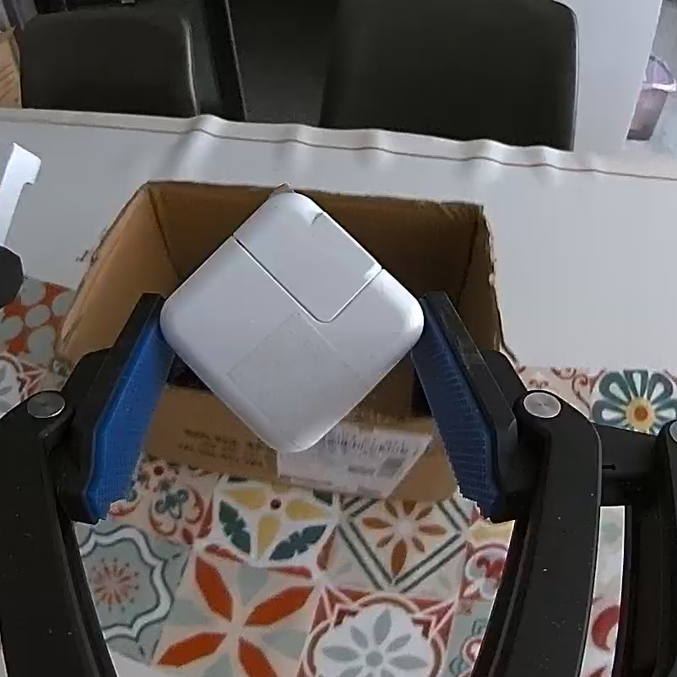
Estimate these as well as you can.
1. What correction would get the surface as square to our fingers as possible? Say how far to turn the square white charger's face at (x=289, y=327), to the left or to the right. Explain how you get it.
Normal (right, down, forward): x=0.03, y=0.07, z=-1.00
Fingers: x=-0.08, y=-0.55, z=0.83
Result: Turn it 4° right.
